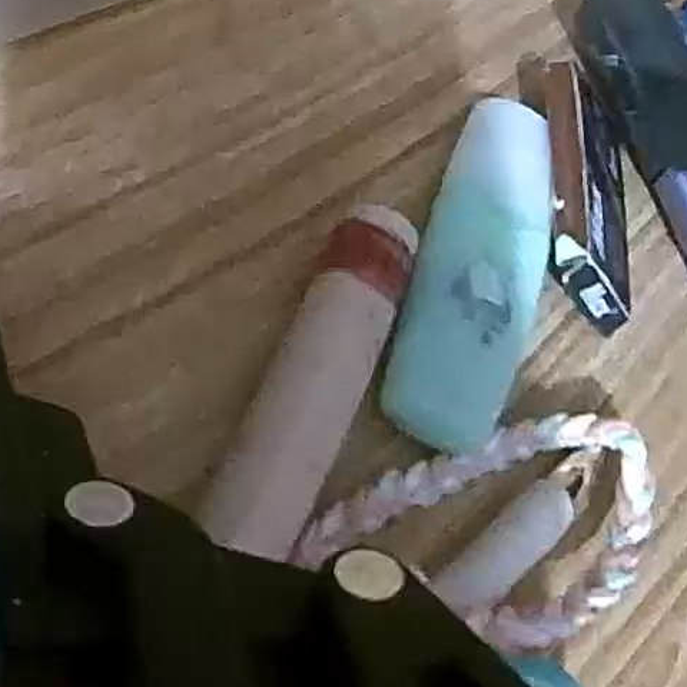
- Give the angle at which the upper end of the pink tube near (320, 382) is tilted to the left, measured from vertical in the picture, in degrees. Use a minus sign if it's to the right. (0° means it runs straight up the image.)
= -24
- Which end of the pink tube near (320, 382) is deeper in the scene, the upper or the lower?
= upper
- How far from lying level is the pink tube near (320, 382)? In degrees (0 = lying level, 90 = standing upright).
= 3 degrees
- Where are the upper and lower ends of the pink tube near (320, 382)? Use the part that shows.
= (390, 206) and (235, 551)
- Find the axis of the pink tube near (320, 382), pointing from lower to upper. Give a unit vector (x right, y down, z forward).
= (0.34, -0.82, 0.46)
